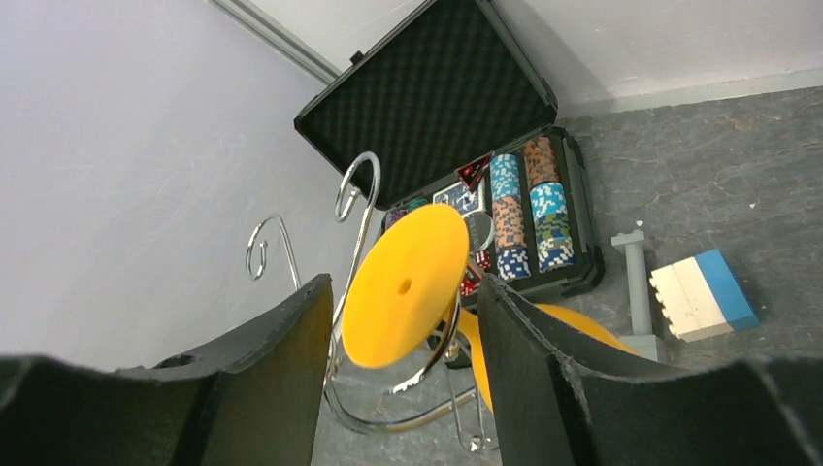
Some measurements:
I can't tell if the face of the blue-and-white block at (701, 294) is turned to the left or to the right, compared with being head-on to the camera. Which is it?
Left.
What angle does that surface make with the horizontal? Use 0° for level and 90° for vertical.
2°.
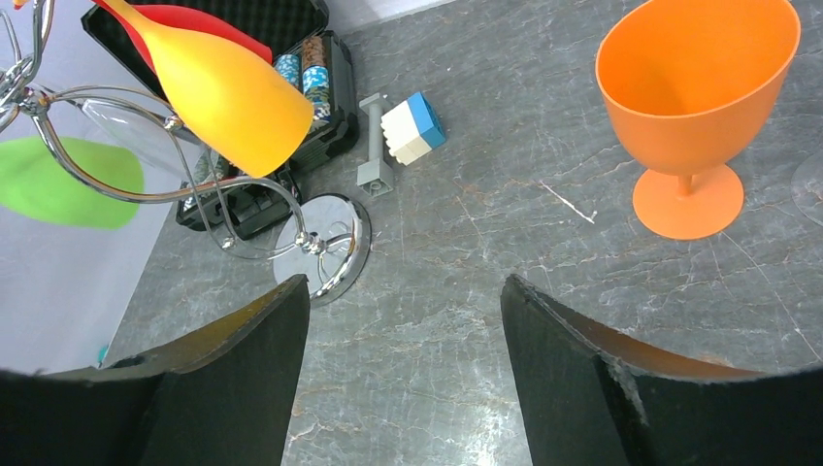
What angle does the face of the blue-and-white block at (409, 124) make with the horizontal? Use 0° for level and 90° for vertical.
2°.
